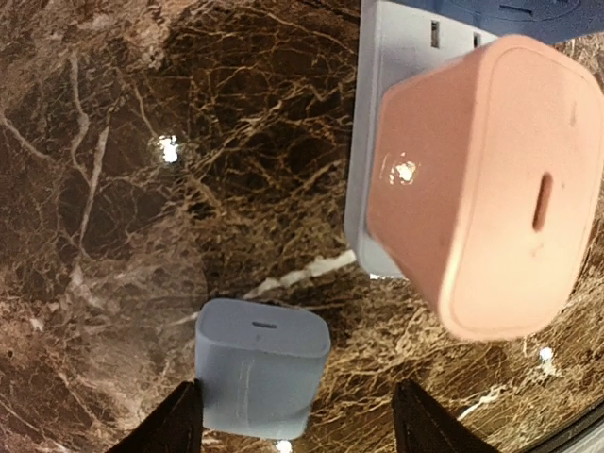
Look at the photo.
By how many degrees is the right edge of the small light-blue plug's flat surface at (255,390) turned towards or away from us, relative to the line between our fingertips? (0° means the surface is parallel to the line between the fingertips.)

Away from us by 3 degrees.

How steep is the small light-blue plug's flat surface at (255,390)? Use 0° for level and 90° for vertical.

2 degrees.

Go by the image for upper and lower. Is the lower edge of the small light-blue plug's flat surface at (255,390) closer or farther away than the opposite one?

Farther away.

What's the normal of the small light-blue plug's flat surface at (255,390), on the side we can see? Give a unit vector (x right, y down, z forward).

x=0.06, y=0.23, z=-0.97

